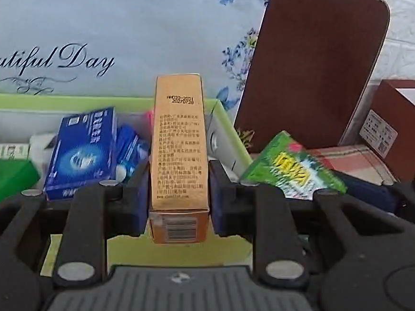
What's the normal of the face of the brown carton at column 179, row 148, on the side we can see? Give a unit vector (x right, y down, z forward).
x=0.04, y=-0.52, z=-0.85
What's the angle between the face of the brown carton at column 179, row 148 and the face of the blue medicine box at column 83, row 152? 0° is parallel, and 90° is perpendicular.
20 degrees
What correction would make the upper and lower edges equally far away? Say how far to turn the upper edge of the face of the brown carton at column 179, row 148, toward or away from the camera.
turn it toward the camera by 33 degrees
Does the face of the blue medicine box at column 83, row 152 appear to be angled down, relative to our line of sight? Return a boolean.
false
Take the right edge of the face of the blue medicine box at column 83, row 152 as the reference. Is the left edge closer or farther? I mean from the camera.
farther
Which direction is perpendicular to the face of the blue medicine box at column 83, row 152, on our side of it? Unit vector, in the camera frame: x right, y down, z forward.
x=-0.14, y=-0.75, z=-0.65
